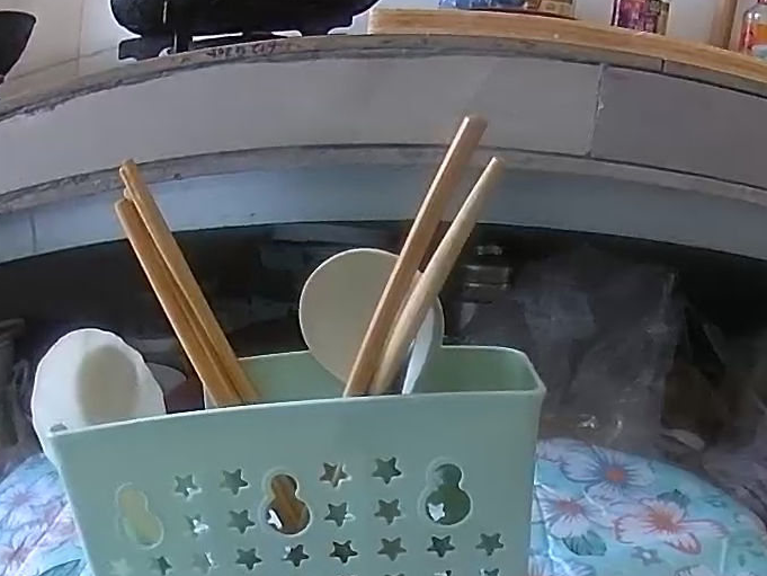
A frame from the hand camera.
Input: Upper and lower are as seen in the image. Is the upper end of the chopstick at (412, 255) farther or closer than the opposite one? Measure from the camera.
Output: closer
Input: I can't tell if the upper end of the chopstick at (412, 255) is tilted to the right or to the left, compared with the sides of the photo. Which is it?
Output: right
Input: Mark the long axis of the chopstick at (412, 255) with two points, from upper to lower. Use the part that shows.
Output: (479, 115) and (353, 399)
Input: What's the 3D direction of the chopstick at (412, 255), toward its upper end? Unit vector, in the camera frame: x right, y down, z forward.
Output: x=0.34, y=-0.89, z=-0.31
